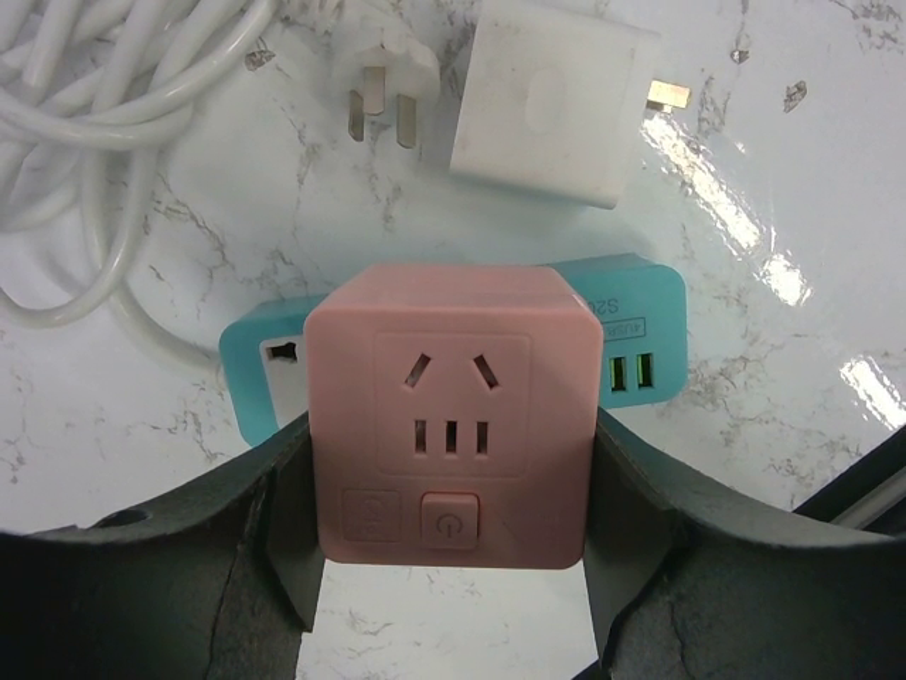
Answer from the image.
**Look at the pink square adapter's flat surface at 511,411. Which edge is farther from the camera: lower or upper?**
Lower

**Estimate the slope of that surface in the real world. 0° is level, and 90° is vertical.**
4°

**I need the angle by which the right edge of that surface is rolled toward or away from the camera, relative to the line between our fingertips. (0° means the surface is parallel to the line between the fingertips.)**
1° toward

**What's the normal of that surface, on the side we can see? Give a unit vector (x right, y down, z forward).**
x=-0.03, y=0.21, z=-0.98

